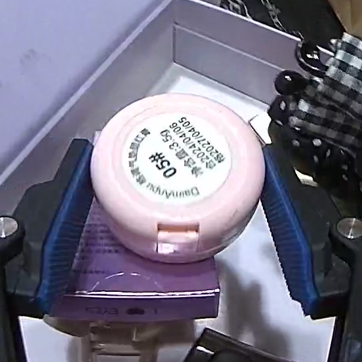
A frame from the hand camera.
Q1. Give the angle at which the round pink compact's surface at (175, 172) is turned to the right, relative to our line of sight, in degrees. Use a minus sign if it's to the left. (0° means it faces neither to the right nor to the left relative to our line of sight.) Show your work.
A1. Normal (right, down, forward): (0.03, -0.40, -0.92)
Result: 1

